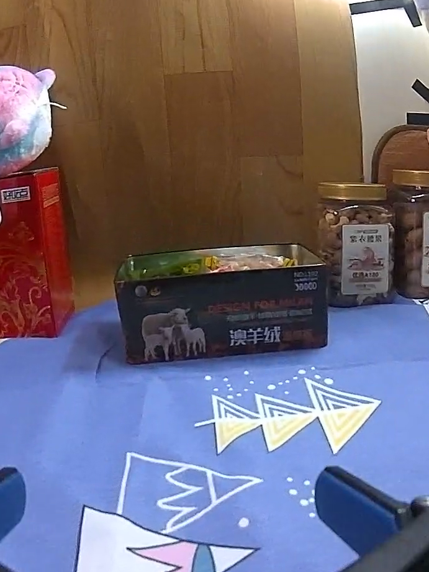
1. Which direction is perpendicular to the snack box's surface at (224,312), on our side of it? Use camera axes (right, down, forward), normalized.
x=0.09, y=0.26, z=-0.96
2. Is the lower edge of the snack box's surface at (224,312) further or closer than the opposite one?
further
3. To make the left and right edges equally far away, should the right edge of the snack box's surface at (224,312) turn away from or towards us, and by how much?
turn it 7 degrees towards us
